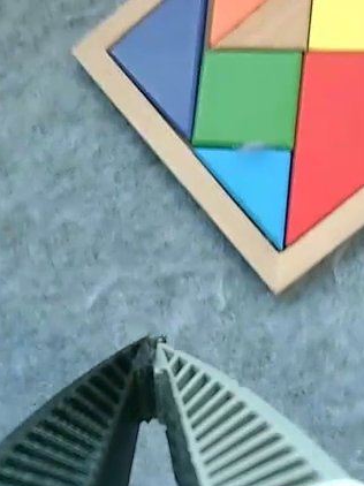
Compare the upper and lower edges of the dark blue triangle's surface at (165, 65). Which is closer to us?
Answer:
The lower edge
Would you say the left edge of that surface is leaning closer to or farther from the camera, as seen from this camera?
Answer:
Farther from the camera
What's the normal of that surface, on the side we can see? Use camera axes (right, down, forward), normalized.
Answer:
x=-0.21, y=-0.20, z=-0.96
